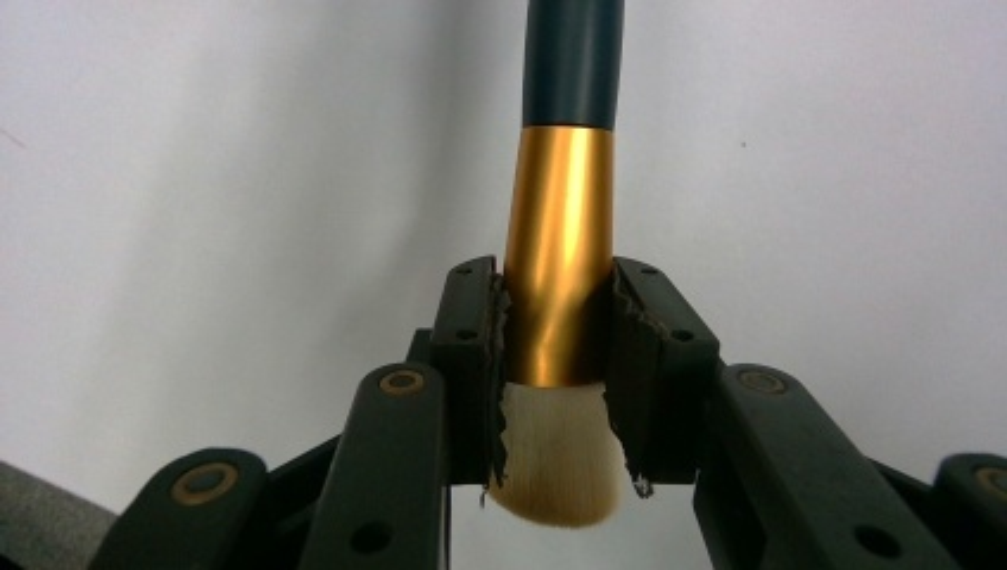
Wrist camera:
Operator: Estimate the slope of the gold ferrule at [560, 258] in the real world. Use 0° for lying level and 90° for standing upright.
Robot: 13°
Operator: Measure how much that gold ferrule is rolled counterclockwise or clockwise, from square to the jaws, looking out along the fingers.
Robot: CW by 2°
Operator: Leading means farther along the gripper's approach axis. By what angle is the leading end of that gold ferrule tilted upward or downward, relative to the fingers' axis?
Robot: up by 73°
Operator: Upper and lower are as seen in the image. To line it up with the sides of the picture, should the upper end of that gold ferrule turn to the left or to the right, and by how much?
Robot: turn it left by 2°
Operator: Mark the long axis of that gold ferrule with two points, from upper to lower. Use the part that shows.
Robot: [564, 126] and [557, 387]
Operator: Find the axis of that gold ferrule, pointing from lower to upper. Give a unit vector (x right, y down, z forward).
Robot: [0.03, -1.00, -0.01]
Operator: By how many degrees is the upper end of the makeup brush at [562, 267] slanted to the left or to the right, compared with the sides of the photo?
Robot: right by 3°
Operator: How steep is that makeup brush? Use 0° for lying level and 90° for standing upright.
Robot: 12°
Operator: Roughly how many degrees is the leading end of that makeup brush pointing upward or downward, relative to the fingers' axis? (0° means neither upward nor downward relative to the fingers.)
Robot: up by 74°
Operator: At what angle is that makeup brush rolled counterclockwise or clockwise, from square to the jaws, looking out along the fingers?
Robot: CW by 3°
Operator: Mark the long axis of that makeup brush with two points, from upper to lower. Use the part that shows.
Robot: [575, 0] and [549, 524]
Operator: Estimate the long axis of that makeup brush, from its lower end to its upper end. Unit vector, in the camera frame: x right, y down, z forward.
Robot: [0.05, -1.00, -0.03]
